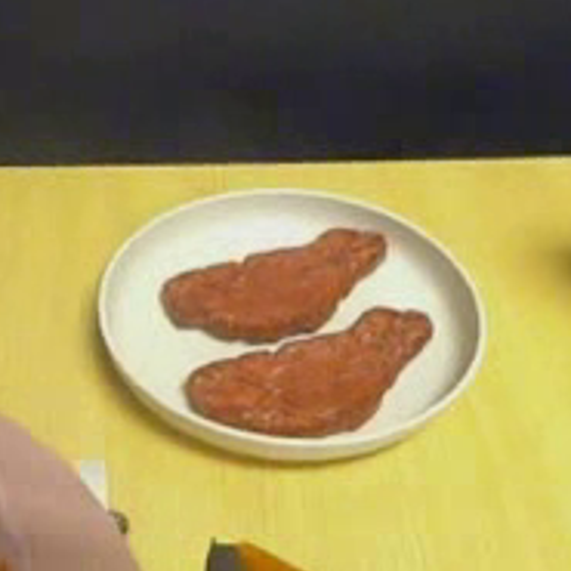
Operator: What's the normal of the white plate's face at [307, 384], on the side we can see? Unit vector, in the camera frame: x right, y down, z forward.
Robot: x=0.10, y=-0.70, z=-0.70
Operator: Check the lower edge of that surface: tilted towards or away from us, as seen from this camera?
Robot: Towards us.
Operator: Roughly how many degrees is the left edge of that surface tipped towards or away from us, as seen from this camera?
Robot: 9° towards us.
